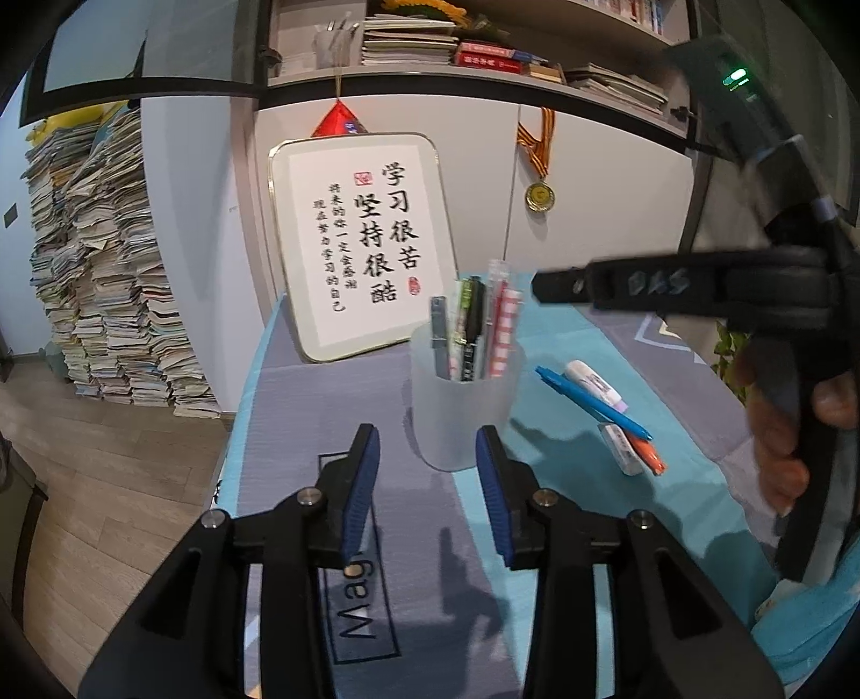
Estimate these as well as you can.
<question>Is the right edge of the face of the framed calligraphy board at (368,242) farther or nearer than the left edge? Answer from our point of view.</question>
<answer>Farther.</answer>
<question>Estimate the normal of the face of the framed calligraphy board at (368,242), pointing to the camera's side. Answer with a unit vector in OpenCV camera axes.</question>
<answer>(0.43, 0.15, -0.89)</answer>
